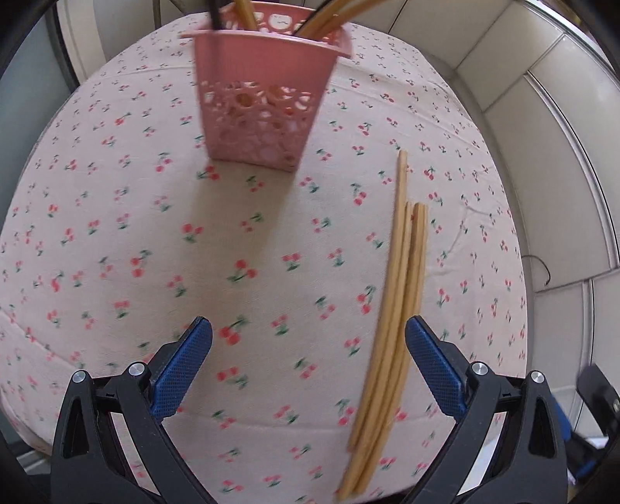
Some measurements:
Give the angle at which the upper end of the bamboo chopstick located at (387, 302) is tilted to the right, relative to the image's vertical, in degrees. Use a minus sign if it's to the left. 10
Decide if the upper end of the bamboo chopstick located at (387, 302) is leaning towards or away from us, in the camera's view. Away from us.
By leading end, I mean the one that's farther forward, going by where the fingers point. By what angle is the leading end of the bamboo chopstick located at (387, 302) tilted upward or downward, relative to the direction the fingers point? 56 degrees upward.
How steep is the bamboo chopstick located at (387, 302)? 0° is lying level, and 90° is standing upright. 0 degrees.
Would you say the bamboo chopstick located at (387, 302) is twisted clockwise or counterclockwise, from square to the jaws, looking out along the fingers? Clockwise.
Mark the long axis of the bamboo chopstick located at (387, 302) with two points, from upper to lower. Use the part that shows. (402, 149) and (349, 449)
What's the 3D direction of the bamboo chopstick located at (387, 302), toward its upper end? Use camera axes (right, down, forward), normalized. [0.24, -0.92, 0.32]
